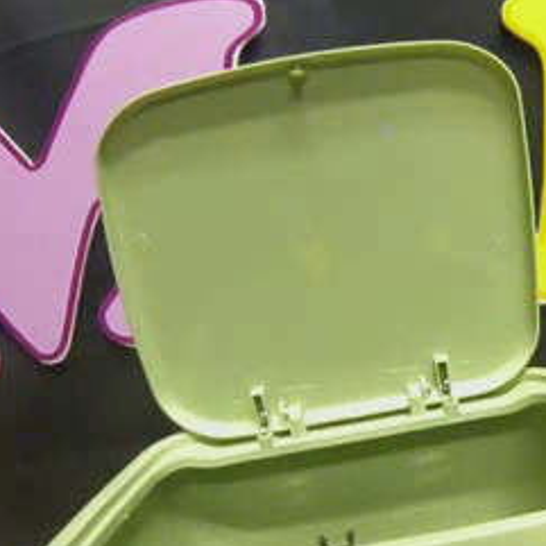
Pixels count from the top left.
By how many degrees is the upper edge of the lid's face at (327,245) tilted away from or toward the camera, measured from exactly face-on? Toward the camera by 4°.
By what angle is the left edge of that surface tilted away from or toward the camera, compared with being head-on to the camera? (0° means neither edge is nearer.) Away from the camera by 2°.
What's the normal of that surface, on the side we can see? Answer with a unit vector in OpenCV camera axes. (-0.10, 0.11, -0.99)
